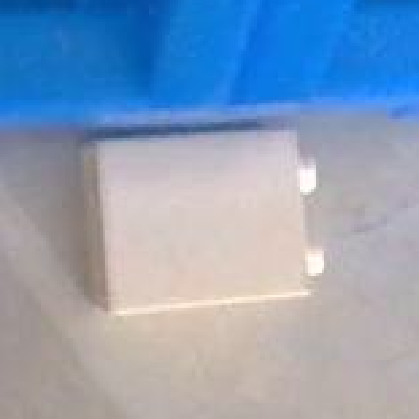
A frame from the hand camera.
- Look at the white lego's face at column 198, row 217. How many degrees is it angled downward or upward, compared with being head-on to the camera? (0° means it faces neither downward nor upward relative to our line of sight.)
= 1° down
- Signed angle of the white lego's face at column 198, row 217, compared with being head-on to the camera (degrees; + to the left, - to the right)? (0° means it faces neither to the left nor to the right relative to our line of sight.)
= -17
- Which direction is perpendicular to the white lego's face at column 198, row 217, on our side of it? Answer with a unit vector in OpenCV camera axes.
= [0.31, 0.00, -0.95]
